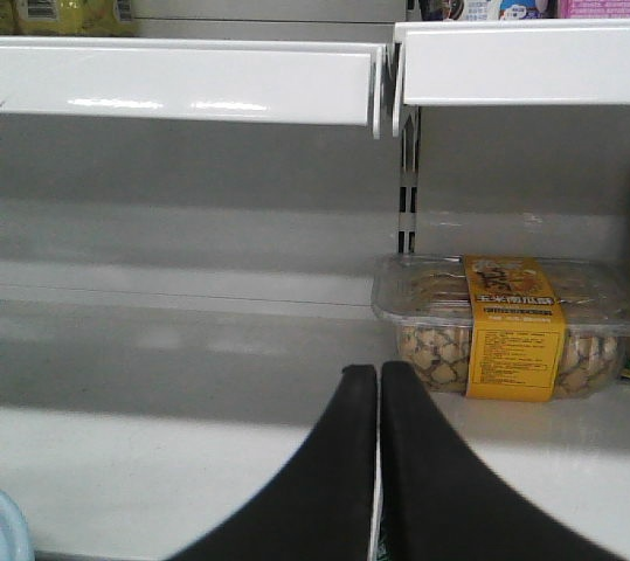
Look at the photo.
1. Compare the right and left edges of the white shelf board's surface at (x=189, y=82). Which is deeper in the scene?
left
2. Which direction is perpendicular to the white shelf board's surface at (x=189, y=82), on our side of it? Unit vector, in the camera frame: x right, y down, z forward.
x=-0.19, y=0.09, z=-0.98
